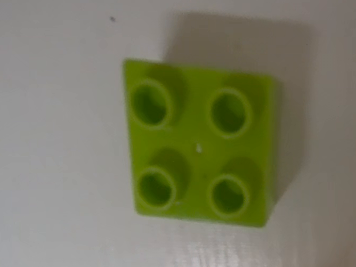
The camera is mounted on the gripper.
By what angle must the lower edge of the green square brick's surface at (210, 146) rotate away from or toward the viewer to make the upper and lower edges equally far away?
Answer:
turn it toward the viewer by 6°
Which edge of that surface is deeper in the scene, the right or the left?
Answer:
left
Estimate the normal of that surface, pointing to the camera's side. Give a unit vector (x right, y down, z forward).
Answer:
[-0.30, 0.08, -0.95]
